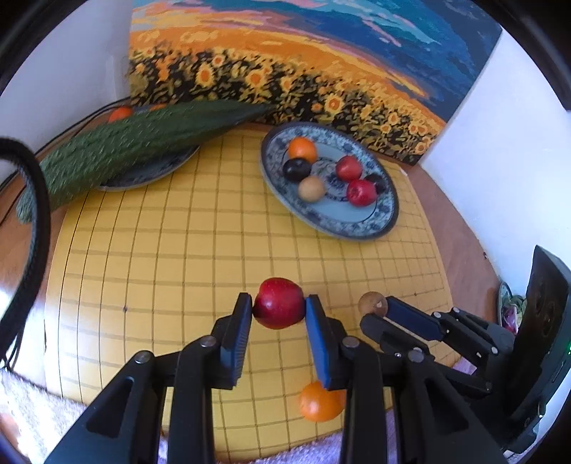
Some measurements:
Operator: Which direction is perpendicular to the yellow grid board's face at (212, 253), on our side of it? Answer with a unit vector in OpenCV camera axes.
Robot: [0.30, -0.47, -0.83]
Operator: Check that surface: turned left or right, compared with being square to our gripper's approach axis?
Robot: Right.
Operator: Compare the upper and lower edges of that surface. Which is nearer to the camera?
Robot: Lower.
